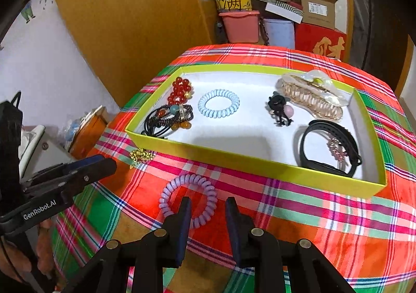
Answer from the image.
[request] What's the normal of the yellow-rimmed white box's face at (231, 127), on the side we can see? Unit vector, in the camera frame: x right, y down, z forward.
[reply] x=-0.21, y=-0.58, z=-0.79
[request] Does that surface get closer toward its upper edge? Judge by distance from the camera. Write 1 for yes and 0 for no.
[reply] 0
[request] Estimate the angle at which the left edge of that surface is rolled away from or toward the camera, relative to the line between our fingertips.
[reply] 13° away
